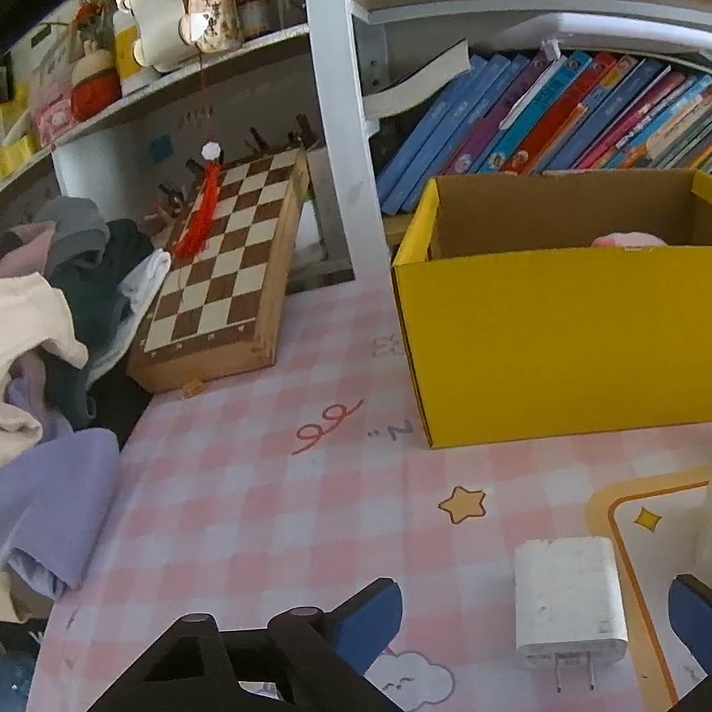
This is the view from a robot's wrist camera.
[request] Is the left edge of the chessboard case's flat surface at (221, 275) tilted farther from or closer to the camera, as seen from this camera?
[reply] Farther from the camera
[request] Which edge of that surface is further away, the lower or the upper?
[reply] The upper edge
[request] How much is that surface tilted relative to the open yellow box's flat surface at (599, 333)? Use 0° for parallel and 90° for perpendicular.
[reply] 65 deg
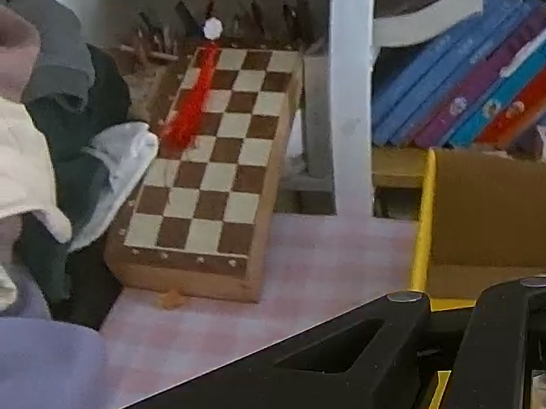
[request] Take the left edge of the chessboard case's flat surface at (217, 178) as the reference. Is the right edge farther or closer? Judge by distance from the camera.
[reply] Closer
